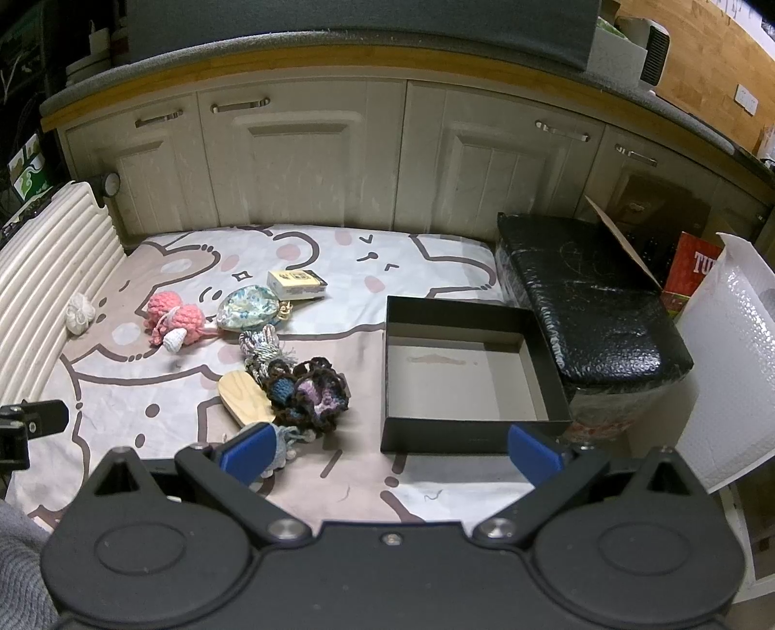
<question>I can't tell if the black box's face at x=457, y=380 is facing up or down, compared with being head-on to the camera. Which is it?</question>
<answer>up</answer>
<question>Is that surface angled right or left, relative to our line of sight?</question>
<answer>right</answer>
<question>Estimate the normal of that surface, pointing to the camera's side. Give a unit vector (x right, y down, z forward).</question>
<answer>[0.09, -0.72, -0.69]</answer>
